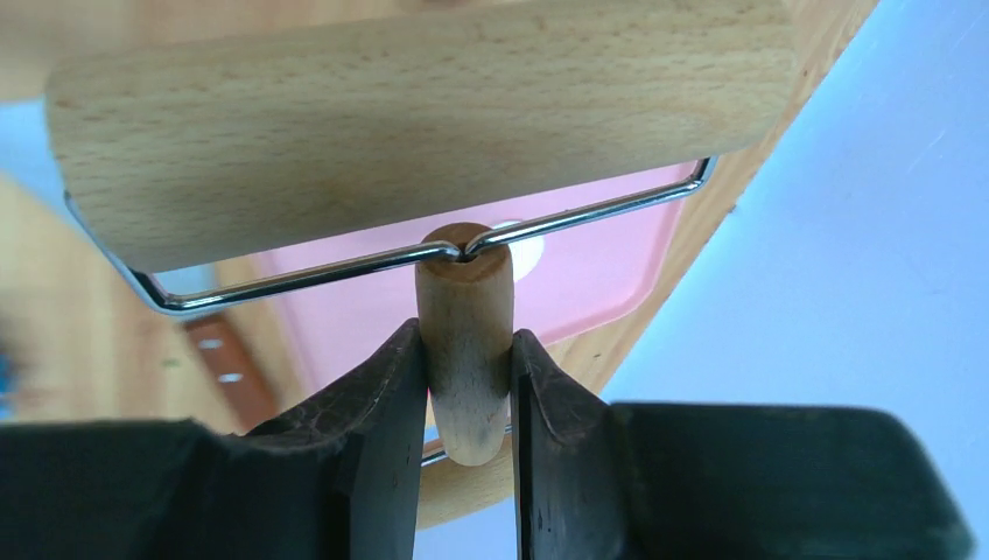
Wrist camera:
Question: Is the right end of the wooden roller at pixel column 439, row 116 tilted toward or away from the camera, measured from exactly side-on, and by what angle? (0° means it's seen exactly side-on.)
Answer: away from the camera by 10°

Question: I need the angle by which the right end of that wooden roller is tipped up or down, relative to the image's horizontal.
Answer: up by 8°

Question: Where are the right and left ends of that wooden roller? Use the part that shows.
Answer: column 793, row 68 and column 60, row 171

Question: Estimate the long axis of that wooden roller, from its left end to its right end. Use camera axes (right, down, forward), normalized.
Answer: x=0.97, y=-0.19, z=0.16

